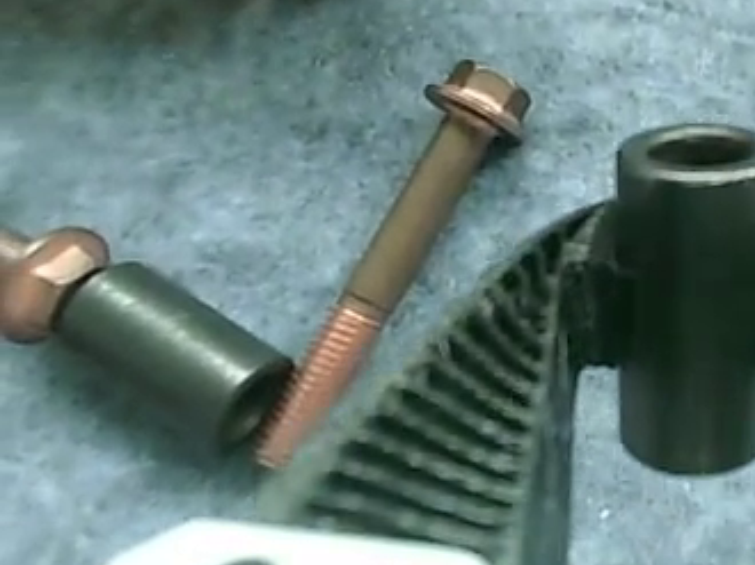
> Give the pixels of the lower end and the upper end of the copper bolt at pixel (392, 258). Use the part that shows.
(269, 468) and (500, 74)
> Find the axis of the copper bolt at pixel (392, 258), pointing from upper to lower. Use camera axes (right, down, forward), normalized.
x=-0.47, y=0.88, z=0.03
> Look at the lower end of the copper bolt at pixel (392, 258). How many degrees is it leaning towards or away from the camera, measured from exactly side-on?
0°
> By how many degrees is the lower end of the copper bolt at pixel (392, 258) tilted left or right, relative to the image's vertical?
30° left
